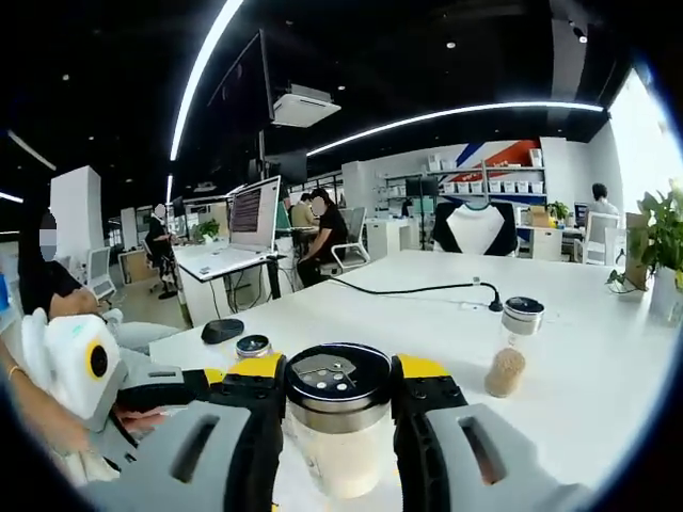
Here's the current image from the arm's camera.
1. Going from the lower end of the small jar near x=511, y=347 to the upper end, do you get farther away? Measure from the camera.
no
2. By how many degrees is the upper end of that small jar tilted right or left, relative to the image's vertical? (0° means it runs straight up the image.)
14 deg right
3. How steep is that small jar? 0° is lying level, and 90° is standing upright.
87 deg
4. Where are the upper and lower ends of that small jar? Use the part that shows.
x=521, y=296 and x=496, y=396
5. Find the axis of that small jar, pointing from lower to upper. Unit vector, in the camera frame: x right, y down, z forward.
x=-0.11, y=-0.98, z=-0.16
